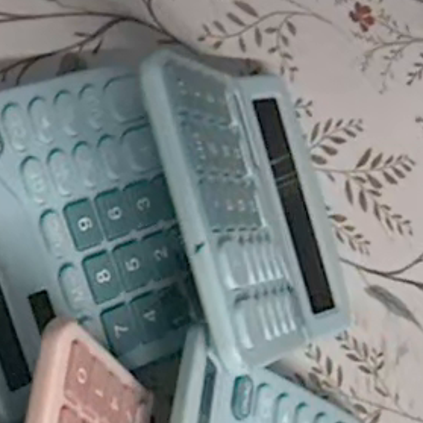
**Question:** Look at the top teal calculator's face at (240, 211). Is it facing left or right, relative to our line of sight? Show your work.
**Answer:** Normal (right, down, forward): [0.91, -0.31, -0.28]
Result: right

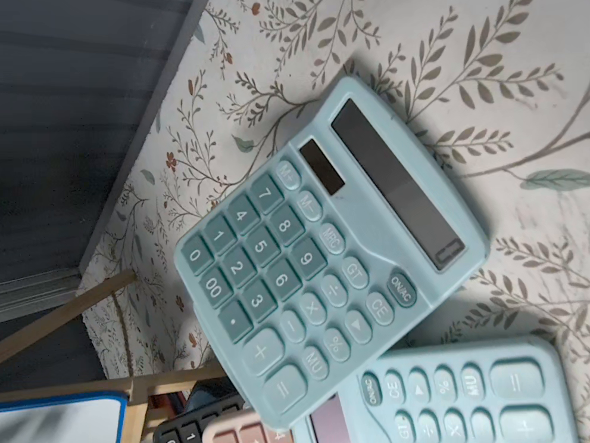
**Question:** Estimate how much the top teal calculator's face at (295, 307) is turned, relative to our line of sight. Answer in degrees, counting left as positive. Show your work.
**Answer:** Normal (right, down, forward): [-0.42, -0.21, -0.88]
Result: 25

